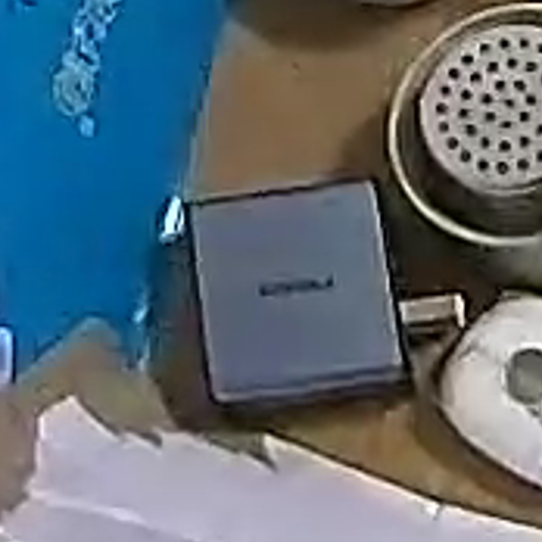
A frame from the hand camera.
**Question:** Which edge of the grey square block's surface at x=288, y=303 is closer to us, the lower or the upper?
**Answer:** the lower edge

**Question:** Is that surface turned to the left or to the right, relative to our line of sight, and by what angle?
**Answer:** to the left by 7 degrees

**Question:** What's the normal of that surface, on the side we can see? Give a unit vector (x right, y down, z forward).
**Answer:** [-0.12, -0.23, -0.96]

